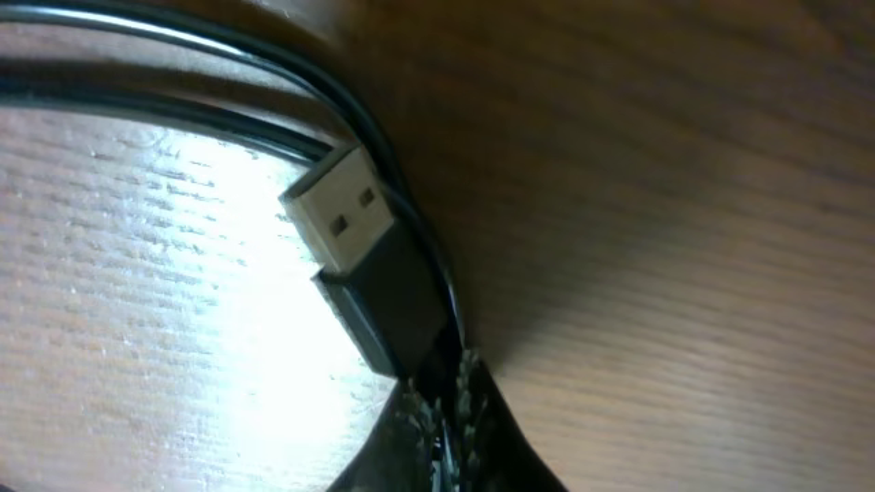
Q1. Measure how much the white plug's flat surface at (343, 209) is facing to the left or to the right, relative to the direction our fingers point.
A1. 42 degrees right

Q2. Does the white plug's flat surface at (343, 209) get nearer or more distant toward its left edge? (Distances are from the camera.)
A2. nearer

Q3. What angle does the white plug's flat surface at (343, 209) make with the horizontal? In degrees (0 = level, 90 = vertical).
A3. 44 degrees

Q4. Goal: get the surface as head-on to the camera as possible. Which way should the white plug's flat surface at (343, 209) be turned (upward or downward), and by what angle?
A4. turn it 4 degrees up

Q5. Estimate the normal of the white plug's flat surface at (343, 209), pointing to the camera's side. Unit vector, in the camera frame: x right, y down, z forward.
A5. (0.65, 0.12, -0.75)

